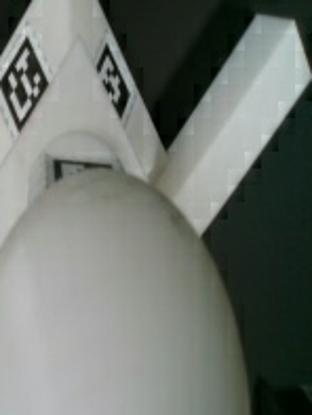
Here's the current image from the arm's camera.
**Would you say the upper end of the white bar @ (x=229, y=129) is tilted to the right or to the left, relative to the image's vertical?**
To the right

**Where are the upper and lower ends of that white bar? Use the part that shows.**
(x=296, y=26) and (x=172, y=216)

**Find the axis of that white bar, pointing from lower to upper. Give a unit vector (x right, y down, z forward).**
x=0.74, y=-0.67, z=0.06

